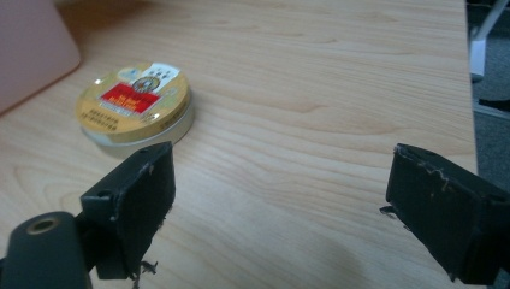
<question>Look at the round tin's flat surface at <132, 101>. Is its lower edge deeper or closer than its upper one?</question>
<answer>closer</answer>
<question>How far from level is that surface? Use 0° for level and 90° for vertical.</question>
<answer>1°</answer>
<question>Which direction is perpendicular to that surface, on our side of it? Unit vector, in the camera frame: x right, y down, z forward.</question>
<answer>x=-0.05, y=-0.65, z=-0.76</answer>
